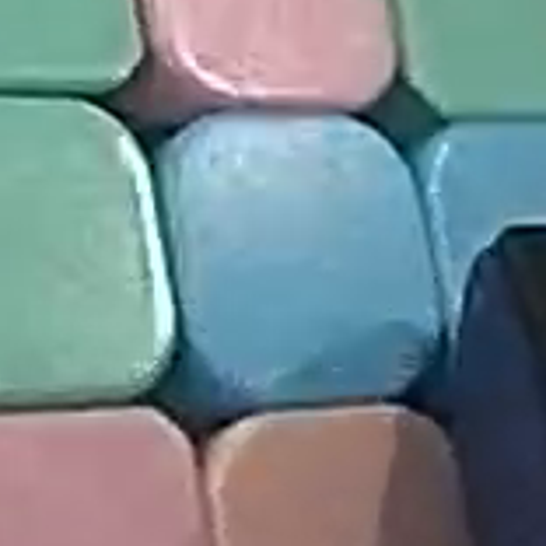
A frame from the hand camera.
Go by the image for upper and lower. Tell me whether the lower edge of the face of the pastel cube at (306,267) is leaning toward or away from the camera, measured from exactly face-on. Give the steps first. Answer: Normal (right, down, forward): x=0.42, y=-0.26, z=-0.87
Result: Toward.
